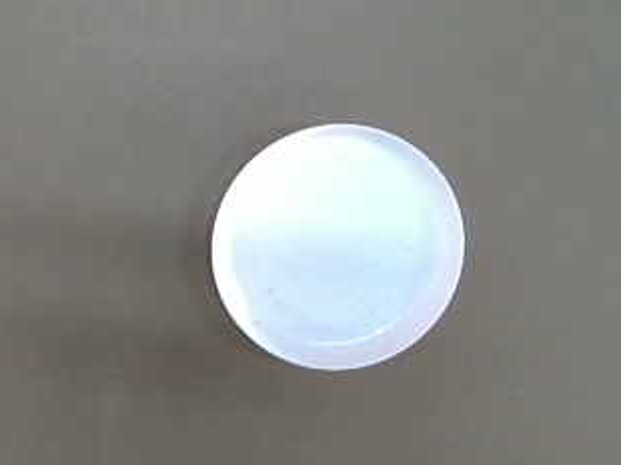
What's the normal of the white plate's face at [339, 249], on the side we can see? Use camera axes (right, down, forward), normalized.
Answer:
x=0.16, y=0.19, z=-0.97
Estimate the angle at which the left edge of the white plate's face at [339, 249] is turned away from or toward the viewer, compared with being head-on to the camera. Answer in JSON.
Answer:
{"direction": "toward", "degrees": 11}
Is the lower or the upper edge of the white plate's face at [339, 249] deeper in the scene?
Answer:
lower
